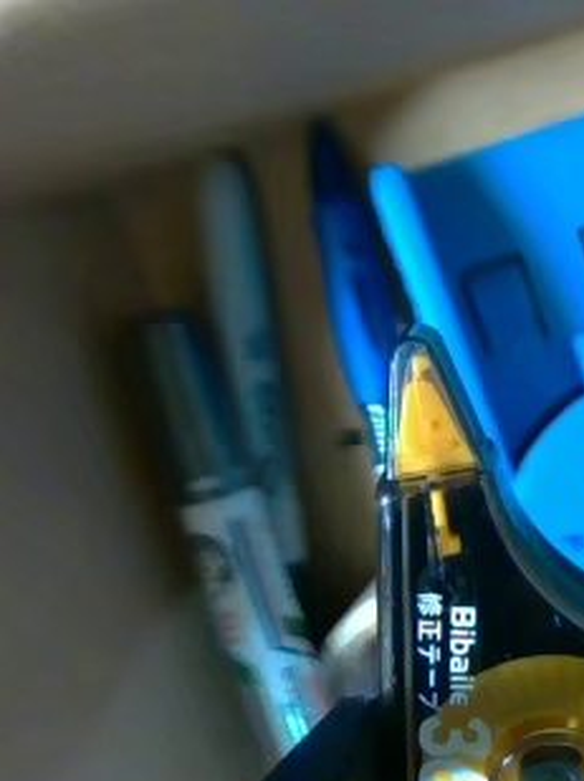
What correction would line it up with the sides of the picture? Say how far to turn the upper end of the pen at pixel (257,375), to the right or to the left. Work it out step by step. Ends: upper (217,158); lower (295,578)
Result: turn it 11 degrees right
